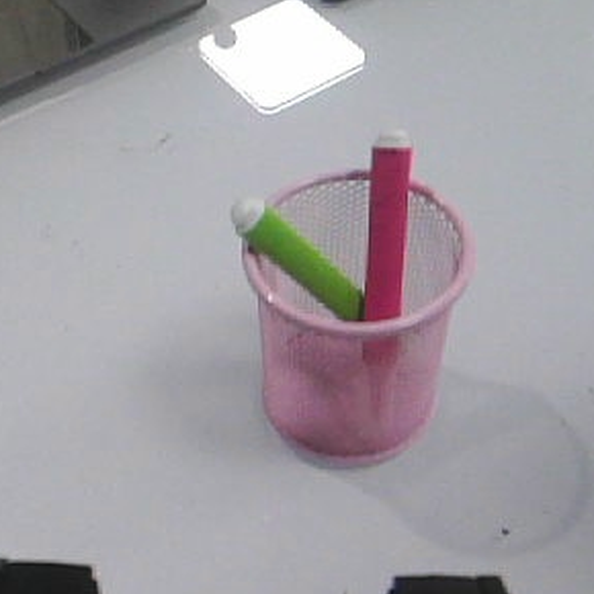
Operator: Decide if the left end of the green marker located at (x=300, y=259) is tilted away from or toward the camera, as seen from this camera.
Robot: toward the camera
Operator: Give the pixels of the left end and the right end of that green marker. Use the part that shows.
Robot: (x=235, y=204) and (x=364, y=314)
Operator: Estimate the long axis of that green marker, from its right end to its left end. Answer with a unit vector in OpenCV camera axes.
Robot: [-0.57, -0.46, -0.68]
